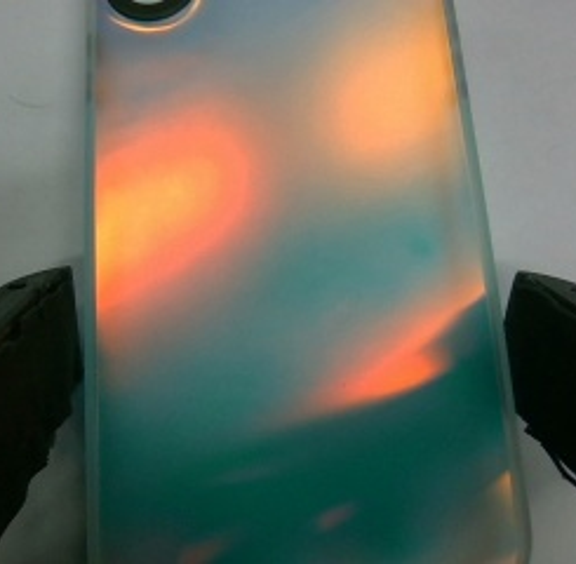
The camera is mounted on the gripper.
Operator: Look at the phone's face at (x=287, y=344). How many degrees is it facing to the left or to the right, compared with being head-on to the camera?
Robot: 6 deg right
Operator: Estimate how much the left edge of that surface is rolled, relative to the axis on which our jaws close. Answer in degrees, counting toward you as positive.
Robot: 1
